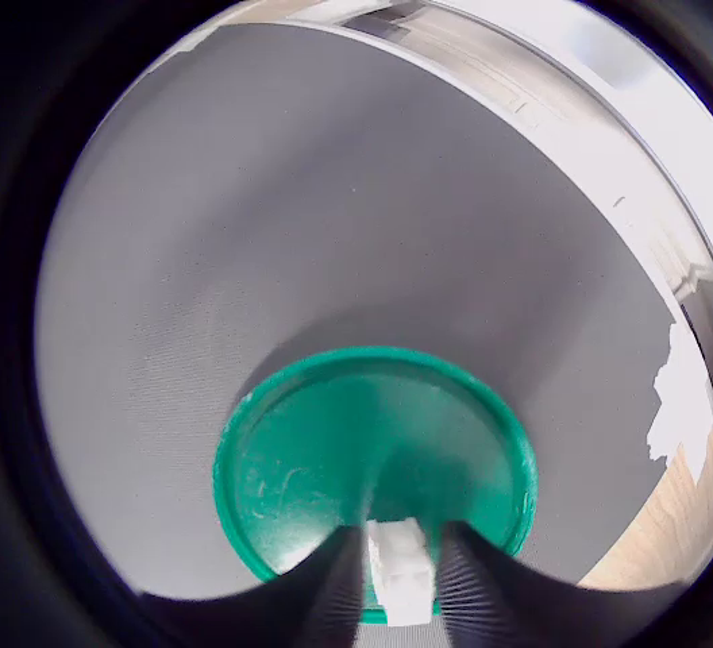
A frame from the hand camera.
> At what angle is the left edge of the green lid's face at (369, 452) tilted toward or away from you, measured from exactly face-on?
toward by 2 degrees
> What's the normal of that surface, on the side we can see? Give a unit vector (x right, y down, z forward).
x=0.00, y=-0.06, z=-1.00
